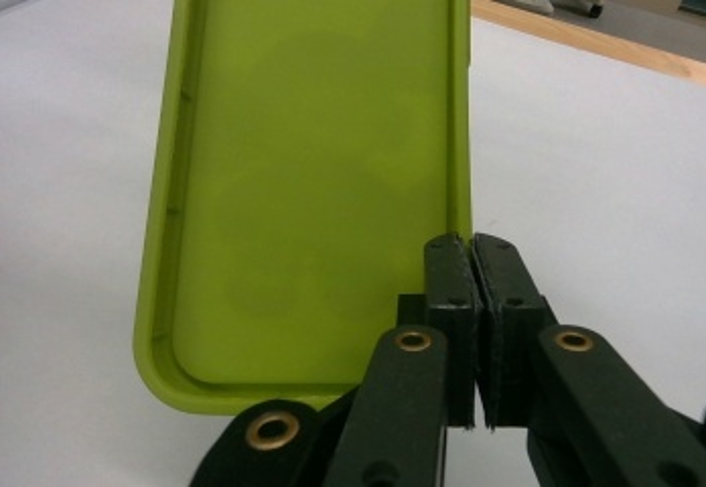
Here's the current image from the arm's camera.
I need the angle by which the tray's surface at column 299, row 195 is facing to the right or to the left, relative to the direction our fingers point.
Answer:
2° right
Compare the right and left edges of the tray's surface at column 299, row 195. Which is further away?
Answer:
left
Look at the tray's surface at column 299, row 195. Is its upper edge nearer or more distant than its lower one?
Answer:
more distant
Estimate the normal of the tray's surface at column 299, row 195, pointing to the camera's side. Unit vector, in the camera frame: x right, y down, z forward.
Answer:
x=-0.13, y=-0.09, z=-0.99
